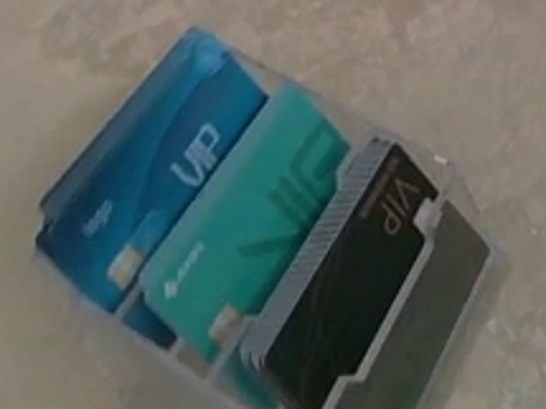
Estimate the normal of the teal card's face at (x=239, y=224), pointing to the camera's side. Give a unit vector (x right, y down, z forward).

[0.48, -0.15, -0.87]

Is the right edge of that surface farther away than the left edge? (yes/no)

yes

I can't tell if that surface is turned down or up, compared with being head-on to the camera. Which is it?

up

